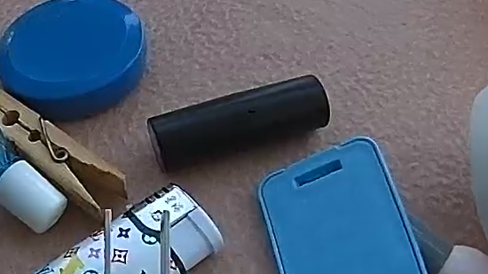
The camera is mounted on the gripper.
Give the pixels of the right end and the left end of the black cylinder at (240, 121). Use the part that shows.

(327, 98) and (153, 147)

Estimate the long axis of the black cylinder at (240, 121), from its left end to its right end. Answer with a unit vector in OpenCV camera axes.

x=0.93, y=-0.27, z=0.24

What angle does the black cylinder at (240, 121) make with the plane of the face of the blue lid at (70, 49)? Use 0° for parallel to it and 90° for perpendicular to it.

3°.

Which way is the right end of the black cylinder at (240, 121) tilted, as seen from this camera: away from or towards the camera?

Away from the camera.

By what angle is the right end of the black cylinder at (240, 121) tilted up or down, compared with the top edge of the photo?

16° up.

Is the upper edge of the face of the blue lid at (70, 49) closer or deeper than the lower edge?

Deeper.

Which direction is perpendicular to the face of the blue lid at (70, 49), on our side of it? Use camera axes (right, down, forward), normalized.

x=0.09, y=-0.57, z=-0.81

